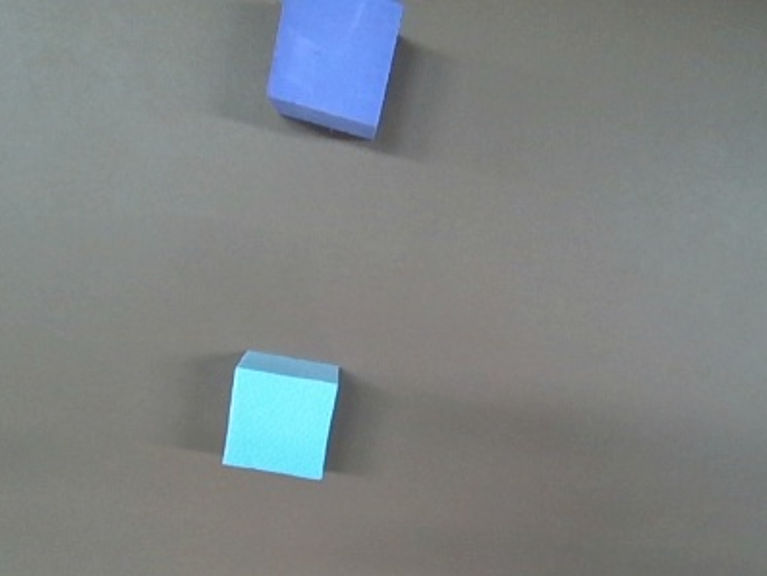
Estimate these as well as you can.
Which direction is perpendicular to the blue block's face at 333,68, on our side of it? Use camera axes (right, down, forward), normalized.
[0.05, 0.07, -1.00]
